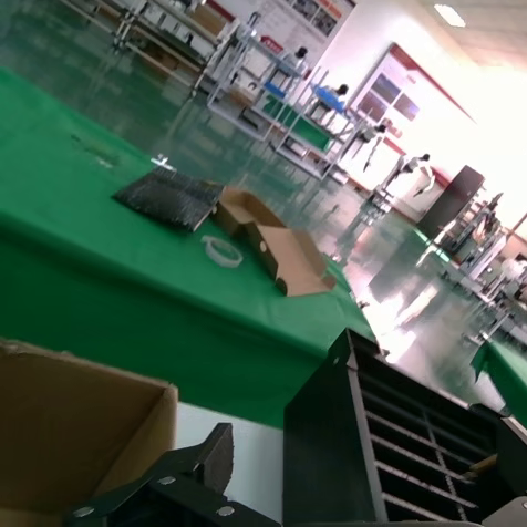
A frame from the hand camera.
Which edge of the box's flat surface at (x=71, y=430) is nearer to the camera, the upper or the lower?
Upper.
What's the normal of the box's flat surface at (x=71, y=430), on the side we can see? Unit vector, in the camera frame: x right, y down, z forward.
[0.11, 0.51, -0.85]
